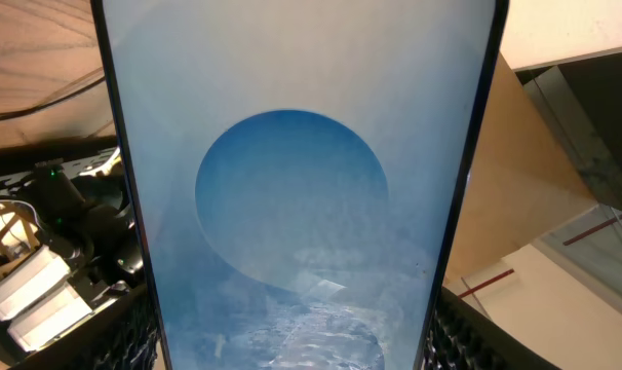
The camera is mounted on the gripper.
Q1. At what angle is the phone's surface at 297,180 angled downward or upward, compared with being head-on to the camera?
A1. 20 degrees downward

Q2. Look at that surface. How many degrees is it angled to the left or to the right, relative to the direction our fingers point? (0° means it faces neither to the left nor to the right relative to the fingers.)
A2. 0 degrees

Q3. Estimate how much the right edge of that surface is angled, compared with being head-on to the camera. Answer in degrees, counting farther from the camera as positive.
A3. 0

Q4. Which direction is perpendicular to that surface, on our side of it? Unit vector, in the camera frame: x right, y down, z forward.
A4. x=0.04, y=0.35, z=-0.93

